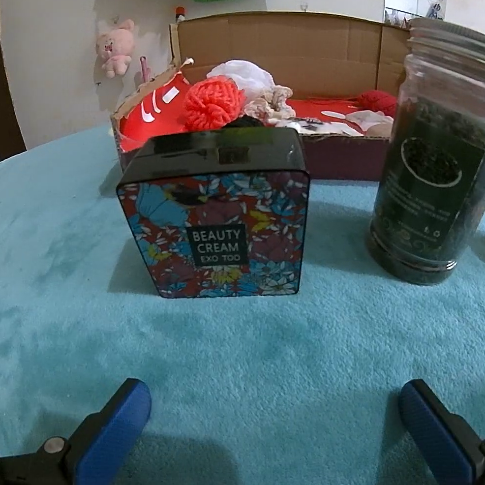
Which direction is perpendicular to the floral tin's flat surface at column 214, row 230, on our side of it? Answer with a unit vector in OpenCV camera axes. x=-0.03, y=0.65, z=-0.76
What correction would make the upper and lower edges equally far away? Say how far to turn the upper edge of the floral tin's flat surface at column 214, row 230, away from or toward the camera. Turn it 39° away from the camera
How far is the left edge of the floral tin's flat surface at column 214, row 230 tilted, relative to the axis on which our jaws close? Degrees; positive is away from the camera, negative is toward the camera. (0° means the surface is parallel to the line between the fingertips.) -3
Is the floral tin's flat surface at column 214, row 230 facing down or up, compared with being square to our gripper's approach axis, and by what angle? 35° down
